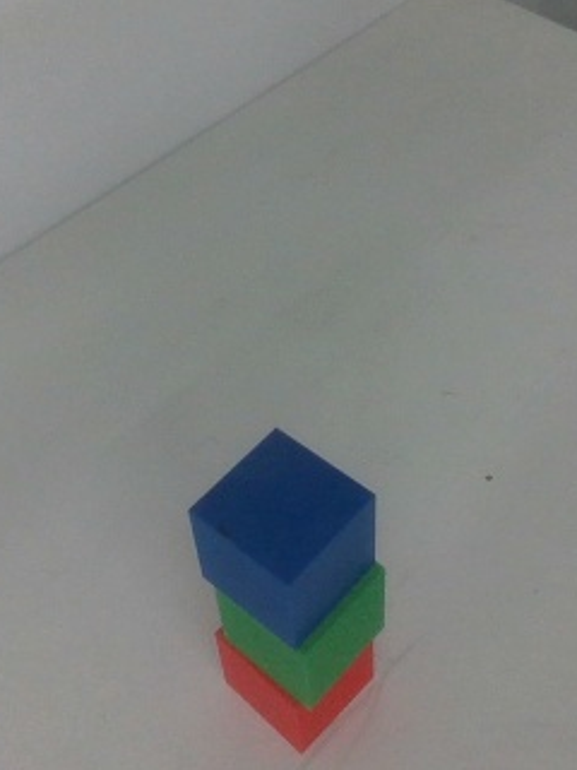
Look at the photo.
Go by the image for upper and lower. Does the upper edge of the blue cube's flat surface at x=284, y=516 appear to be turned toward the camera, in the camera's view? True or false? false
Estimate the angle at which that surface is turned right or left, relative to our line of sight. 6 deg left
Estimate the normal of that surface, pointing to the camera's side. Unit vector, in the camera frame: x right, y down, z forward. (-0.10, -0.53, -0.84)
